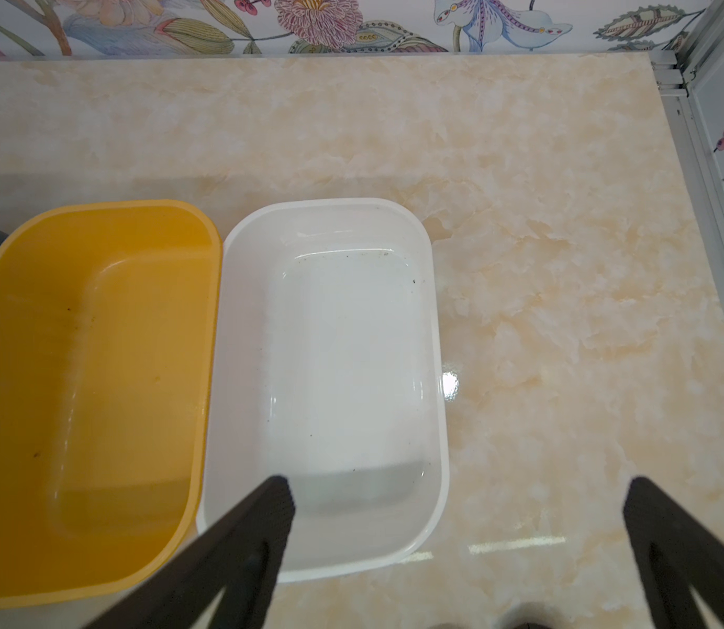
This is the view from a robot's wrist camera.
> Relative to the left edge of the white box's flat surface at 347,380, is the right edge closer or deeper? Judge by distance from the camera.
Closer.
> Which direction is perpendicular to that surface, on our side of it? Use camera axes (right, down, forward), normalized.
[-0.19, -0.24, -0.95]
